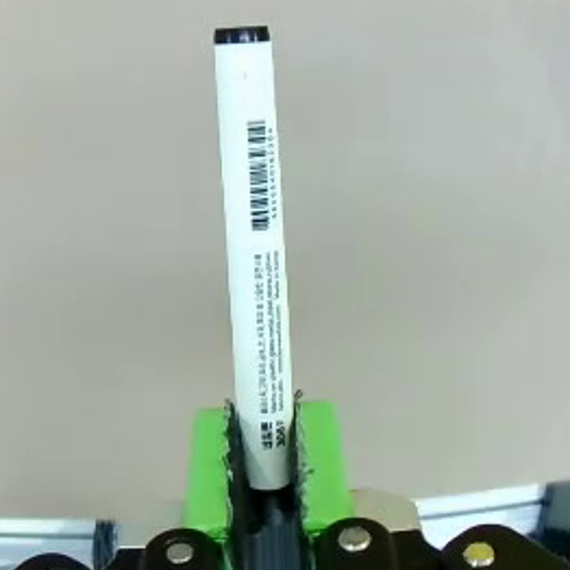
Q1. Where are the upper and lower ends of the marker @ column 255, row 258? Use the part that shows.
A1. column 240, row 28 and column 268, row 489

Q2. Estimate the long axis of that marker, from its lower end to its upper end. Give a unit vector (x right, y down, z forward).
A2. x=-0.05, y=-0.96, z=-0.28

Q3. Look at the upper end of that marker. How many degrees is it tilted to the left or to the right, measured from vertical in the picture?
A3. to the left by 3 degrees

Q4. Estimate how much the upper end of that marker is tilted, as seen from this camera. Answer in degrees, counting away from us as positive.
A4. -16

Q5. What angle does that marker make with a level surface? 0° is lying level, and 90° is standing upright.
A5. 2 degrees

